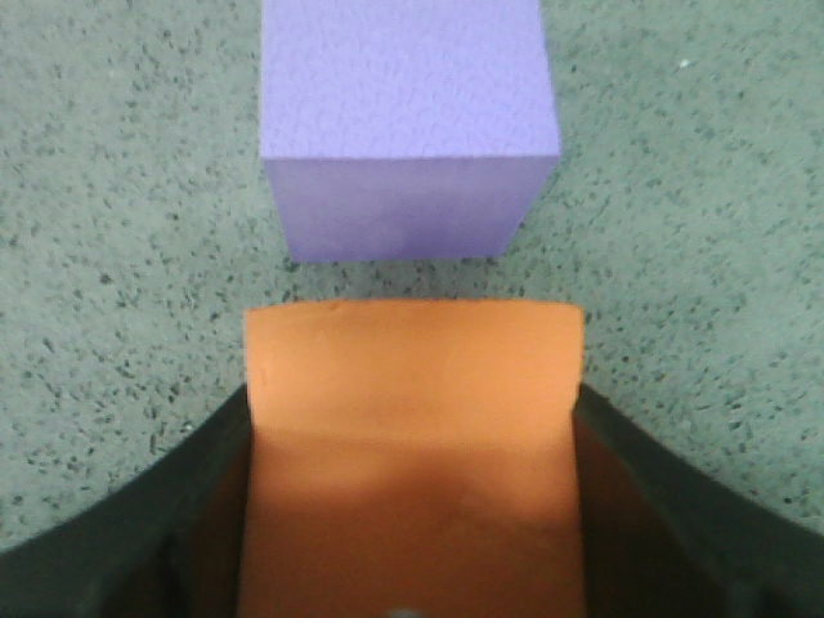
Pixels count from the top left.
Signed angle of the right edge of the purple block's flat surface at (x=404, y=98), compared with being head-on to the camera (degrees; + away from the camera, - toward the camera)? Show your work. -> Normal (right, down, forward): (0.06, -0.31, -0.95)
Result: 4
